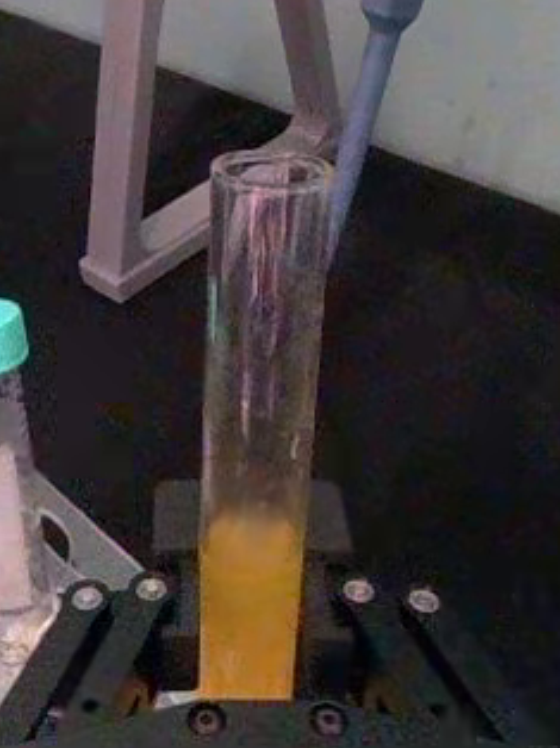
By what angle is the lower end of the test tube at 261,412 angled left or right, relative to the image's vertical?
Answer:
4 degrees left
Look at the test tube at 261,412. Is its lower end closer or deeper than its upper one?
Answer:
Deeper
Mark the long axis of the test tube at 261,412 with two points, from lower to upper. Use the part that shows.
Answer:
241,701 and 278,152
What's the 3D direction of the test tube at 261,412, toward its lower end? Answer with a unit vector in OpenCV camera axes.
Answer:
(-0.07, 0.84, 0.54)
